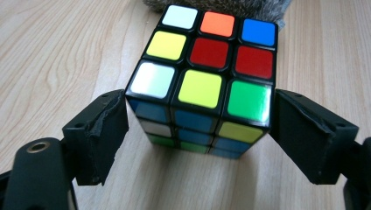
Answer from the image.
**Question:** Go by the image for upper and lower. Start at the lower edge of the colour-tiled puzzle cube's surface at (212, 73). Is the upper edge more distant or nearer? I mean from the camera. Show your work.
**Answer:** Normal (right, down, forward): x=0.00, y=-0.43, z=-0.90
Result: More distant.

